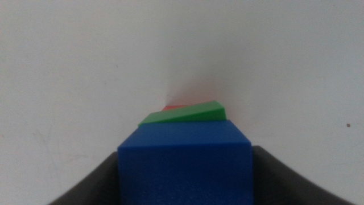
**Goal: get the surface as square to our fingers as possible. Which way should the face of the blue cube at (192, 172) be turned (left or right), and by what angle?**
Turn it left by 4 deg

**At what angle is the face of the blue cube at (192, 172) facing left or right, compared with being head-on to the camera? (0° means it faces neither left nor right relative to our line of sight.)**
Right by 5 deg

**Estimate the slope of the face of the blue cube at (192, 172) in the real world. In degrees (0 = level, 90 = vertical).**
10 deg

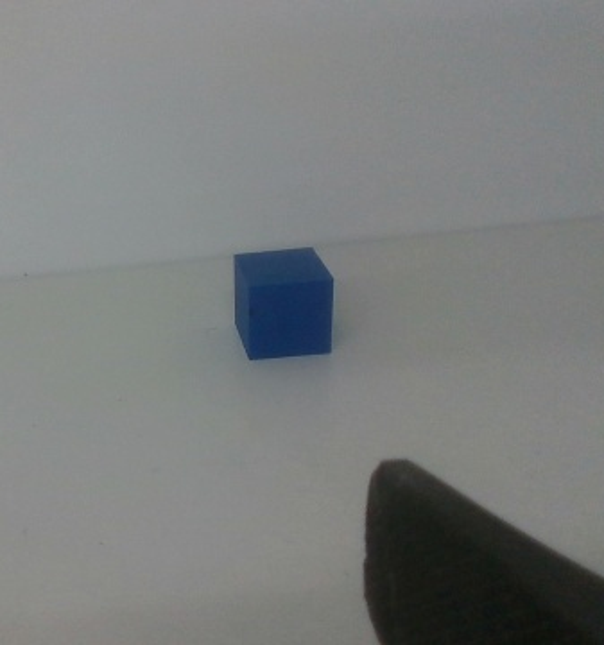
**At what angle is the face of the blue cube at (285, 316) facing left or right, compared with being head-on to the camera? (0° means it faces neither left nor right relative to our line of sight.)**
Right by 12 deg

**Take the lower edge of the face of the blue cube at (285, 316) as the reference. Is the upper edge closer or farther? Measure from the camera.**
Closer

